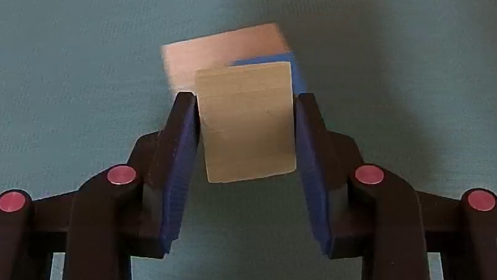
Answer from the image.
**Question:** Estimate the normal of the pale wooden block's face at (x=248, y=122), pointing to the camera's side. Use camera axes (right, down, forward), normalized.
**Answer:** (0.07, 0.40, -0.91)

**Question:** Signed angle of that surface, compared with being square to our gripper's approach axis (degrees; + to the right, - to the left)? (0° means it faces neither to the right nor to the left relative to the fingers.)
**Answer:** 3

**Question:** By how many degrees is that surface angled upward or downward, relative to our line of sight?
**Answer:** Downward by 21°

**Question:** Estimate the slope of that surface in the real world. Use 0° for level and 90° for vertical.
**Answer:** 49°

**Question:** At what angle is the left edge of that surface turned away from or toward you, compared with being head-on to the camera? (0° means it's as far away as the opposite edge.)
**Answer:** Toward me by 4°

